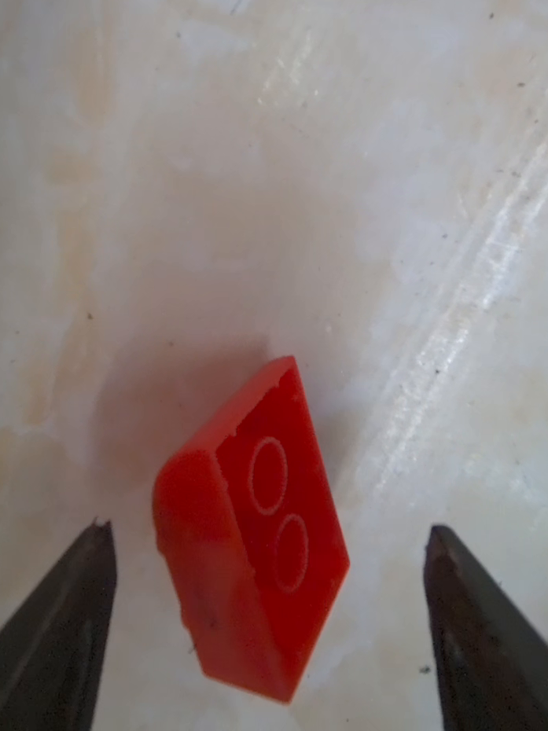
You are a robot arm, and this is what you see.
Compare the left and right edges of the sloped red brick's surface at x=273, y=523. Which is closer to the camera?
The left edge.
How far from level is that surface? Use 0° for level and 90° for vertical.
56°.
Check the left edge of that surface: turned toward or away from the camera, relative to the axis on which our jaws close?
Toward the camera.
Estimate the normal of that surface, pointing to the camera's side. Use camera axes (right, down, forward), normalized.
x=0.79, y=-0.05, z=-0.61
